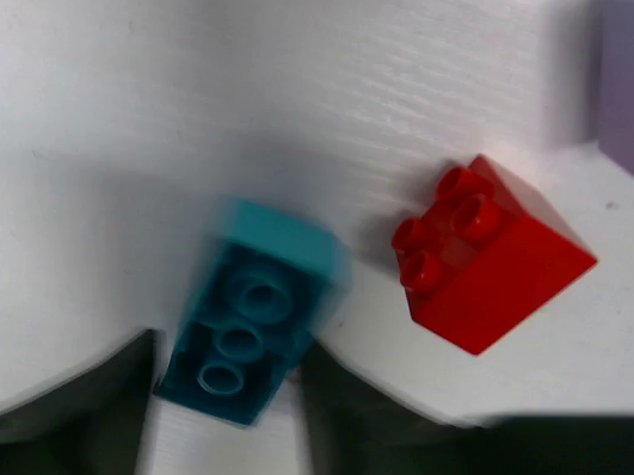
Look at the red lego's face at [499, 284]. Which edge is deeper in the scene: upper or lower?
Lower
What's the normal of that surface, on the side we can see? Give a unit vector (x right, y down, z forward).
[-0.05, 0.47, -0.88]
